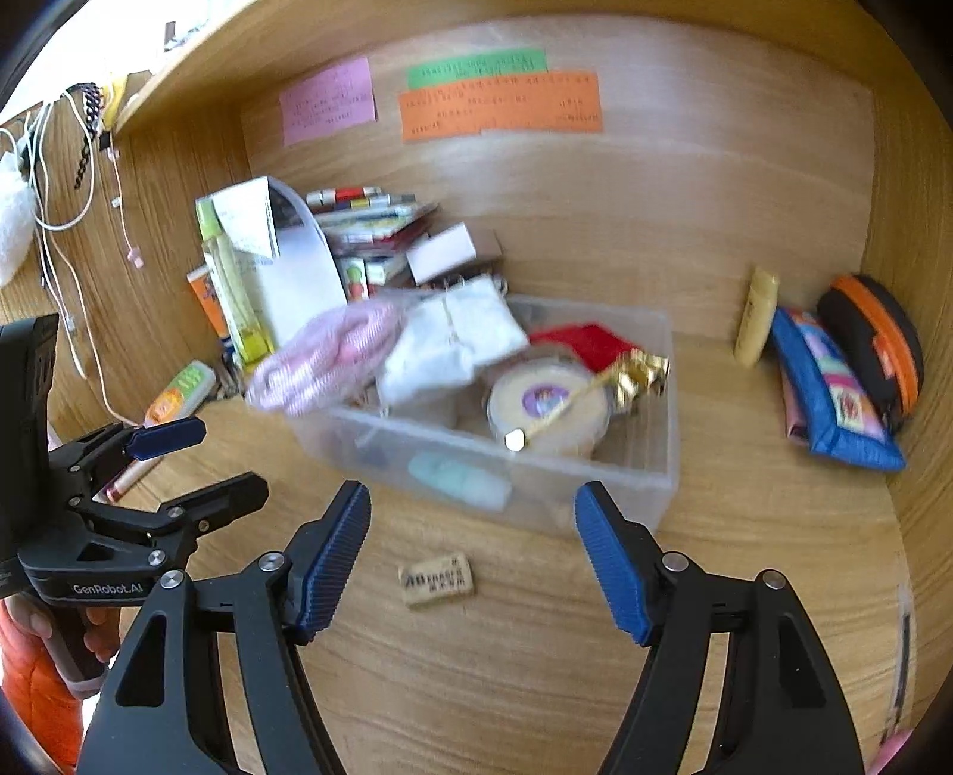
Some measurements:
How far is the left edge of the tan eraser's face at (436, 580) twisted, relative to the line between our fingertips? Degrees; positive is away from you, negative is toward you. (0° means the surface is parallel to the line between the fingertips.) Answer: 5
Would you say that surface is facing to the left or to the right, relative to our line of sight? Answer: to the left
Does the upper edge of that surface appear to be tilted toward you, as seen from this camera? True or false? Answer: false
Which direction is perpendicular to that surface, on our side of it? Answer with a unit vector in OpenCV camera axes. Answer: (-0.08, -0.77, -0.63)
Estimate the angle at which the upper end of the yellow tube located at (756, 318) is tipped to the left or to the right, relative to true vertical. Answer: to the left by 2 degrees
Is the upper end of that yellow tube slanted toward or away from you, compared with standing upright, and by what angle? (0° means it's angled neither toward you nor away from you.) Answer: 0 degrees
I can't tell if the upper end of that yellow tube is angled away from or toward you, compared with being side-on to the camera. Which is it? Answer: toward me
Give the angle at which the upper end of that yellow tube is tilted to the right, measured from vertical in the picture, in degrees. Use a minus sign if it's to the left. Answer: 14
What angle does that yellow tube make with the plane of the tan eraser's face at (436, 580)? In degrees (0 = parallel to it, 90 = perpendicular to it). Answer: 87 degrees
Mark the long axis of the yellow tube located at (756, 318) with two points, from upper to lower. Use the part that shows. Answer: (767, 269) and (743, 366)
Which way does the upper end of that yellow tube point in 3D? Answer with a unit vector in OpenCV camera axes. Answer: (-0.12, -0.79, -0.60)
